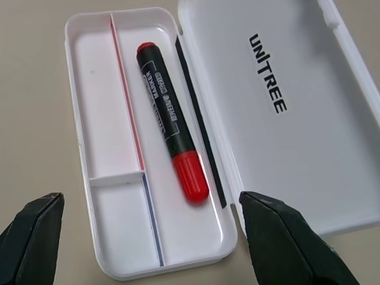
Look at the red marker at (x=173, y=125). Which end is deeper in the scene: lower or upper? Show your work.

Ends: upper (x=145, y=42); lower (x=199, y=203)
Axis, lower to upper (right, down, forward): (-0.31, -0.89, 0.33)
Result: upper

